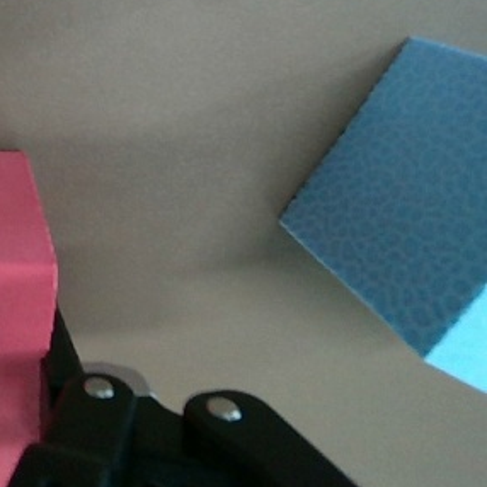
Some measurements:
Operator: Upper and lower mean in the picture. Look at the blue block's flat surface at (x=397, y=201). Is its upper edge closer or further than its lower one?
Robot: further
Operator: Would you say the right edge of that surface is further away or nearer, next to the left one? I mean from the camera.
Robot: nearer
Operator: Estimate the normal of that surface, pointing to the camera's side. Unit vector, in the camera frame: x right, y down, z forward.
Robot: x=-0.73, y=-0.39, z=-0.57
